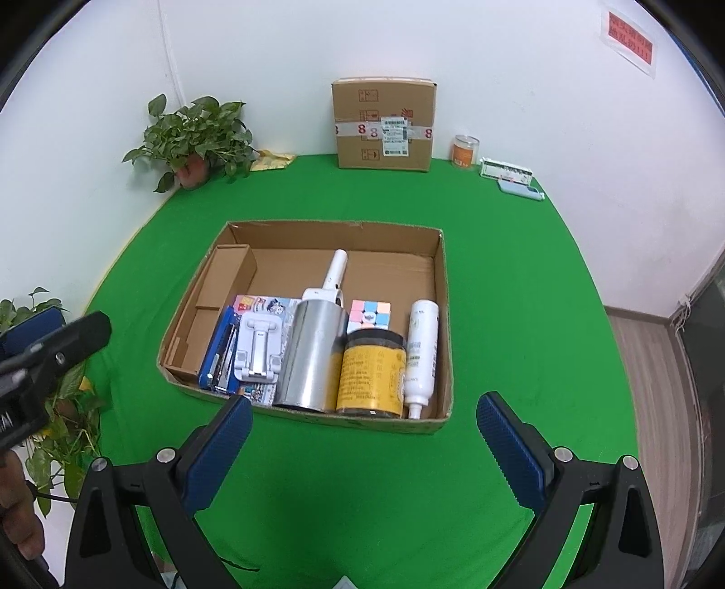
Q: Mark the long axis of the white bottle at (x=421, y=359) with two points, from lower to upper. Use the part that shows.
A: (x=415, y=419) and (x=424, y=299)
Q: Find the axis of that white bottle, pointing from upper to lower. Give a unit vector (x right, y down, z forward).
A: [-0.15, 0.83, -0.54]
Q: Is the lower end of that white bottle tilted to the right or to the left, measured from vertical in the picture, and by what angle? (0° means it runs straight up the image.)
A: 4 degrees left
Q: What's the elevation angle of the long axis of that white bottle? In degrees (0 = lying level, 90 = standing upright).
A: 3 degrees
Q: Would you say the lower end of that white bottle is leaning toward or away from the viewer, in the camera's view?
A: toward
